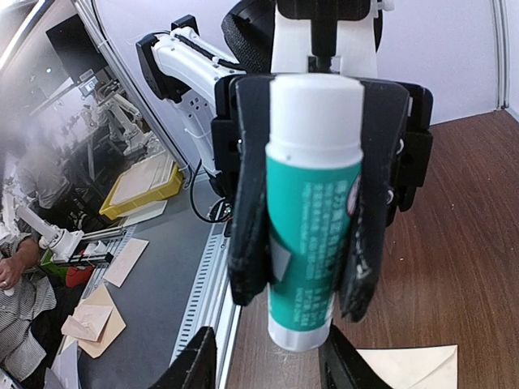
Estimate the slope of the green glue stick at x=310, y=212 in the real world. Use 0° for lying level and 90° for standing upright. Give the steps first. Ends: upper x=314, y=73; lower x=298, y=351
Axis, lower to upper (right, down, forward): (-0.03, -0.91, -0.41)
Up: (-0.40, -0.70, -0.59)
Result: 63 degrees.
